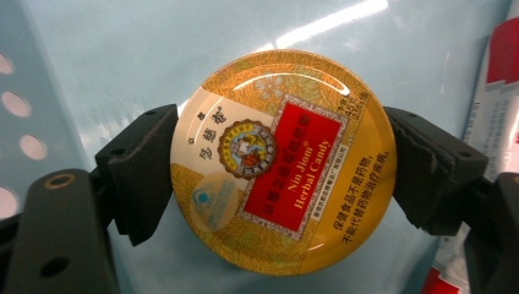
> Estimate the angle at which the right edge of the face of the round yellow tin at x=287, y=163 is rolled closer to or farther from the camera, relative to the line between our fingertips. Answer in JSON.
{"direction": "closer", "degrees": 2}
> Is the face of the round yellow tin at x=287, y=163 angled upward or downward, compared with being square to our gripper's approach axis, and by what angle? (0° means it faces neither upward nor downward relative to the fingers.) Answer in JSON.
{"direction": "up", "degrees": 17}
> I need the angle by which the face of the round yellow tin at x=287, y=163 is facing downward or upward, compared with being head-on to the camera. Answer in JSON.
{"direction": "down", "degrees": 4}
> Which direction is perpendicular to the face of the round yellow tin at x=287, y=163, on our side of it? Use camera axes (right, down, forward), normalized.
(-0.03, 0.01, -1.00)
